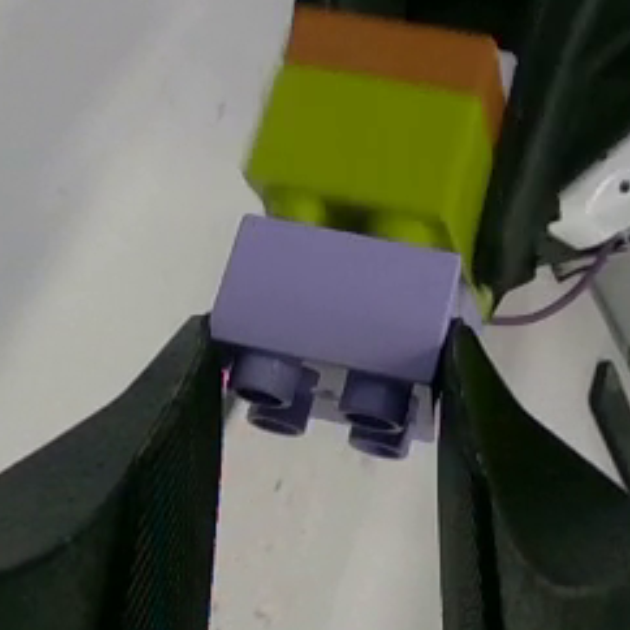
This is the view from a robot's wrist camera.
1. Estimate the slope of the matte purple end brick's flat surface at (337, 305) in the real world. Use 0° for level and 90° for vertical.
60 degrees
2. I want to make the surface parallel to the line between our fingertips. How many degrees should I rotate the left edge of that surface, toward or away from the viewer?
Turn it toward the viewer by 2 degrees
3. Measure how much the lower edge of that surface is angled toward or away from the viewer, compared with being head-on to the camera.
Toward the viewer by 19 degrees
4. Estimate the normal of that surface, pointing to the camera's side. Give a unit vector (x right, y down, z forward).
x=-0.09, y=-0.31, z=-0.95
